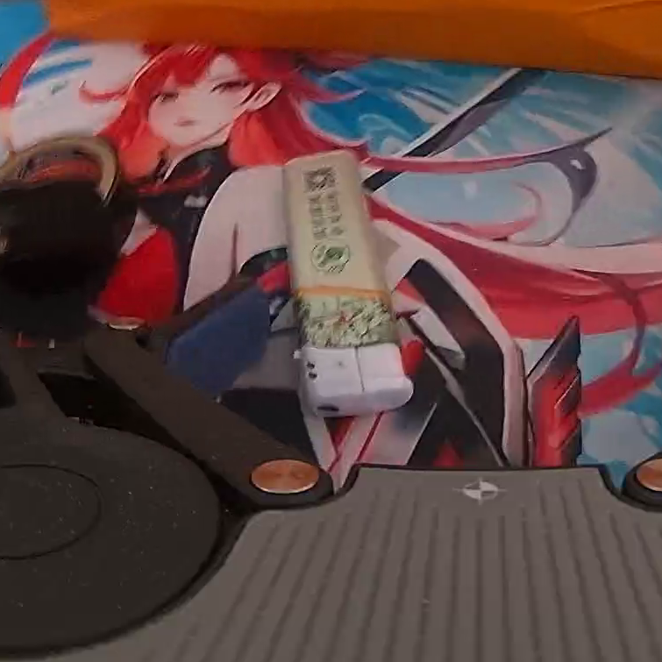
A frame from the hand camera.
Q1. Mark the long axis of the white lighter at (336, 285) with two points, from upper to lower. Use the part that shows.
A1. (316, 154) and (359, 414)

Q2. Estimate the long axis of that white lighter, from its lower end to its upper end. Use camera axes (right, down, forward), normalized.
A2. x=-0.12, y=-0.81, z=0.58

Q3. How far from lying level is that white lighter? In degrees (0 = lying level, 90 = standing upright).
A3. 0°

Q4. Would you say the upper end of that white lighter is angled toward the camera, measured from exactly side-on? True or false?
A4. false

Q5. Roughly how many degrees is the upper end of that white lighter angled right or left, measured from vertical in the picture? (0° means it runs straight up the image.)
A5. left by 9°

